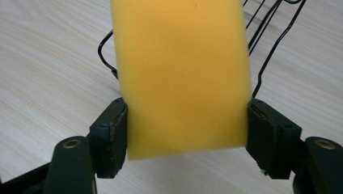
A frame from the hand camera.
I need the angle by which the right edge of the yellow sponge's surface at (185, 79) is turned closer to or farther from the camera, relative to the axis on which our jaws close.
1° farther.
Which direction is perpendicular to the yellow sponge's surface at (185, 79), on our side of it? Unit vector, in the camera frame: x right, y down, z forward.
x=0.02, y=0.06, z=-1.00
